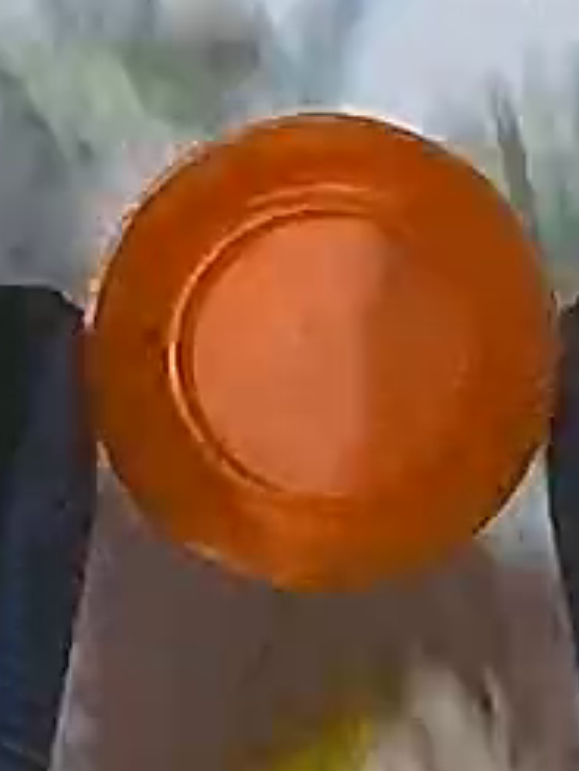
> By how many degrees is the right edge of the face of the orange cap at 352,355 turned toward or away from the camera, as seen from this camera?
Toward by 7 deg
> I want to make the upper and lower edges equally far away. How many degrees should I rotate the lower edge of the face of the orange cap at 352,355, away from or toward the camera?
Turn it away from the camera by 9 deg
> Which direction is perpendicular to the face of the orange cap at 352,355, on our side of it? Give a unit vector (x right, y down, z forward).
x=-0.16, y=-0.14, z=-0.98
